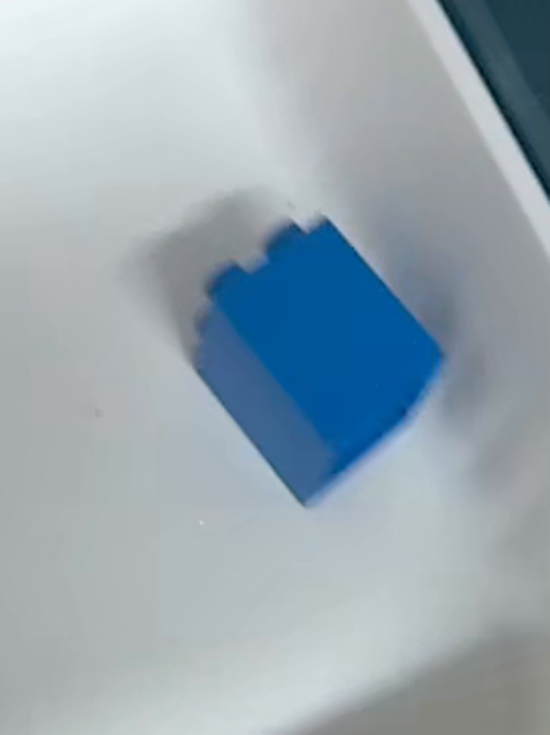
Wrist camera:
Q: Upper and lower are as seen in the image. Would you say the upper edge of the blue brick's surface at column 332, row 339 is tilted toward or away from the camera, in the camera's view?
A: Away.
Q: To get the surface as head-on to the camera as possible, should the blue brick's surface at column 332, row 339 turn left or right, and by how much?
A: Turn it left by 10 degrees.
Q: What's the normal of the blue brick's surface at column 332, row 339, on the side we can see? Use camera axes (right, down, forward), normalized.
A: [0.13, -0.40, -0.91]
